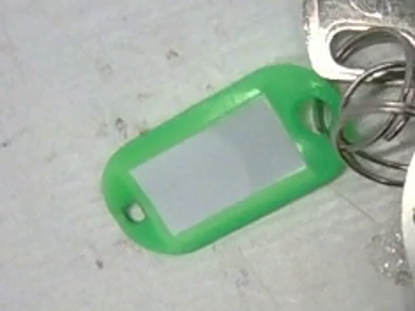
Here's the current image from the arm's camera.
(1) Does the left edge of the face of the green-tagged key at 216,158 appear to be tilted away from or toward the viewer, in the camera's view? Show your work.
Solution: Normal (right, down, forward): [-0.35, 0.01, -0.93]
Result: Away
